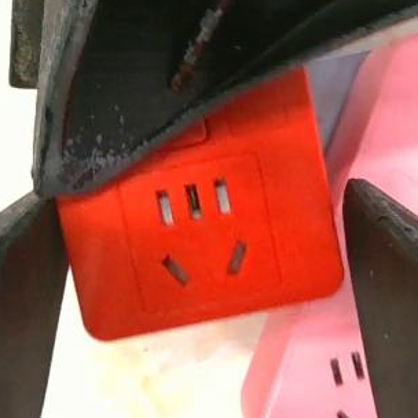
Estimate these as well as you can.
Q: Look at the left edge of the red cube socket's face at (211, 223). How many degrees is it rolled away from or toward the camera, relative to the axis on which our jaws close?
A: toward by 1 deg
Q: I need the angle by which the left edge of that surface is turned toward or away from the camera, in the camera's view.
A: 0 deg
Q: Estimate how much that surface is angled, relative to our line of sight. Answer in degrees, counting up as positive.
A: -13
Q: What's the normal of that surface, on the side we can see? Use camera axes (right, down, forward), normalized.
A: [0.00, 0.21, -0.98]
